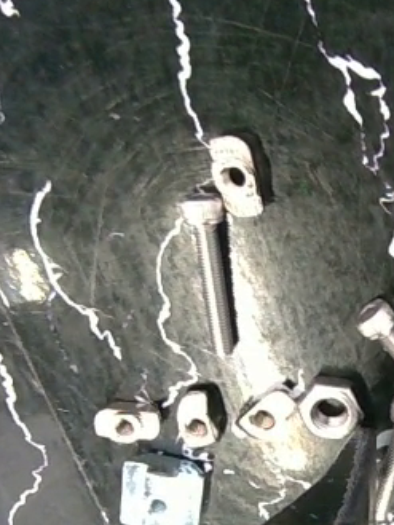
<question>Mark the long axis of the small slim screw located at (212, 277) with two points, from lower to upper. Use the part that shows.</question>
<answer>(225, 358) and (199, 193)</answer>
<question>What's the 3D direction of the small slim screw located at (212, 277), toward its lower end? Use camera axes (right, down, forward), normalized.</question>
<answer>(0.13, 0.93, 0.34)</answer>
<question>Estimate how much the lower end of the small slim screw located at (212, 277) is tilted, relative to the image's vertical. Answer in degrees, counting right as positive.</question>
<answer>9</answer>
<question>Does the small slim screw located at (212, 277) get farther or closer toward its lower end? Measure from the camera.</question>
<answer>farther</answer>
